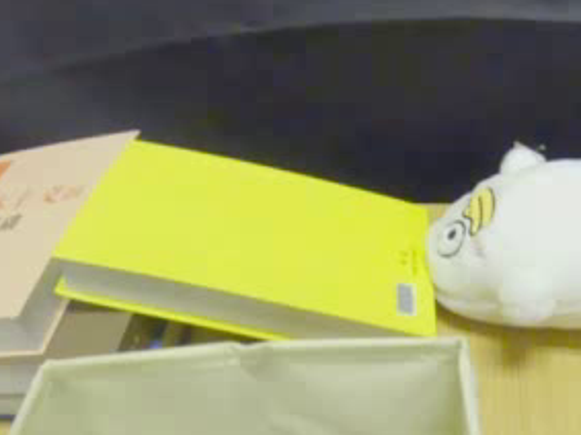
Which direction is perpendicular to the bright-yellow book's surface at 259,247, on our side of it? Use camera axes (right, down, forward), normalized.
[0.24, -0.77, -0.60]
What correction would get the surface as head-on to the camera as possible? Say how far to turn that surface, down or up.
Turn it 49° down
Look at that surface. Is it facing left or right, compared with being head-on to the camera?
Right
